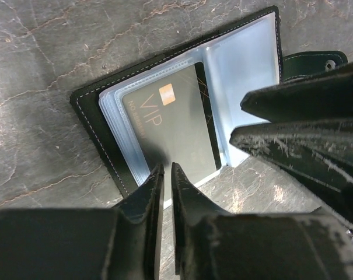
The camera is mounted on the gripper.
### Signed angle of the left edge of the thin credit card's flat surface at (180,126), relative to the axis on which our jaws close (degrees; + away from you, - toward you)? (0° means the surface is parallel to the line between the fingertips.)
-29

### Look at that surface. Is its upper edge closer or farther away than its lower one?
Closer

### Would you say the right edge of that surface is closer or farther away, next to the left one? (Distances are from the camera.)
Farther away

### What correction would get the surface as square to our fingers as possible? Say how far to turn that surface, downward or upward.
Turn it downward by 29°

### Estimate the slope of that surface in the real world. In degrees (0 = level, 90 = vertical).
0°

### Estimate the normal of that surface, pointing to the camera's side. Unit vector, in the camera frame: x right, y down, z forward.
x=0.51, y=0.30, z=-0.80

